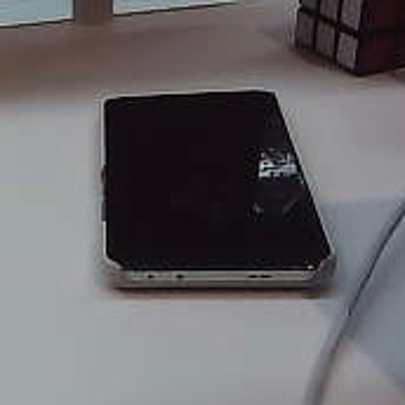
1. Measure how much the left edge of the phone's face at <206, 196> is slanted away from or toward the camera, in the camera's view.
Toward by 7 degrees
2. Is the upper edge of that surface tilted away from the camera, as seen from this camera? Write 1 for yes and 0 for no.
1
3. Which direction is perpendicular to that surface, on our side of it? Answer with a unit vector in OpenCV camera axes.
(0.05, -0.88, -0.47)
